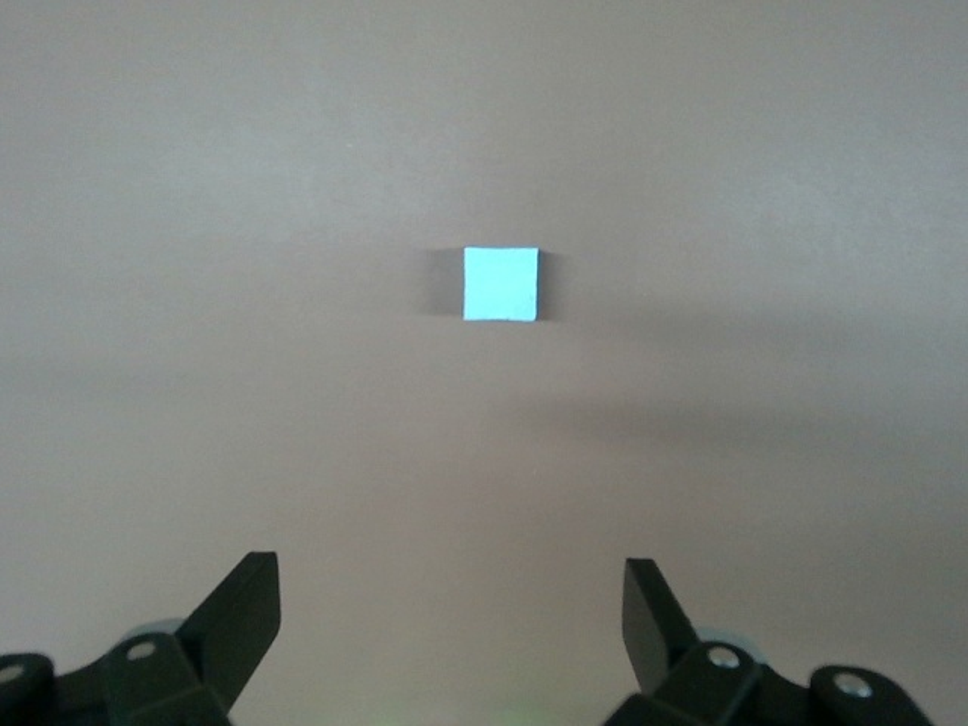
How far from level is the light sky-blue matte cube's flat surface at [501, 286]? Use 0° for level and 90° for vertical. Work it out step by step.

Normal (right, down, forward): [-0.05, 0.12, -0.99]
Up: [-0.03, 0.18, -0.98]
Result: 3°

